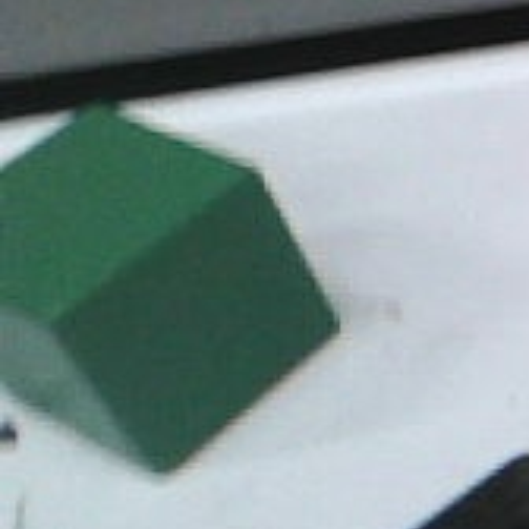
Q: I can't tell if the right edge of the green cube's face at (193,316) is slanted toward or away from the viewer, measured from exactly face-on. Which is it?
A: Away.
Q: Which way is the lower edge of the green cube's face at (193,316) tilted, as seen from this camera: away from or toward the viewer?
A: Away.
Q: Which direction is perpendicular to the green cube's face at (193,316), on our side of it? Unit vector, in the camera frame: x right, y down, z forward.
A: [0.60, 0.36, -0.72]
